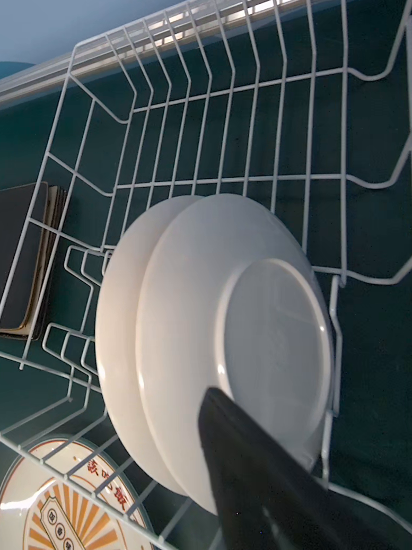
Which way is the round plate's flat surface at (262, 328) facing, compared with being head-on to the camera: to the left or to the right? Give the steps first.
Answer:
Normal (right, down, forward): [0.77, -0.06, -0.64]
Result: Right.
